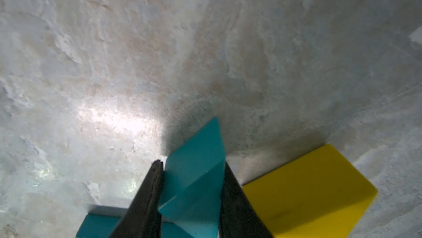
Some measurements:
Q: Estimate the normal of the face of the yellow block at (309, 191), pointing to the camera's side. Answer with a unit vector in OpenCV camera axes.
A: [-0.53, -0.66, -0.53]
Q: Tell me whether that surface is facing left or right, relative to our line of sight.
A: left
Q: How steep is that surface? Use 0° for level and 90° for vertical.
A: 87 degrees
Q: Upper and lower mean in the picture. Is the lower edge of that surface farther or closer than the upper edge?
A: closer
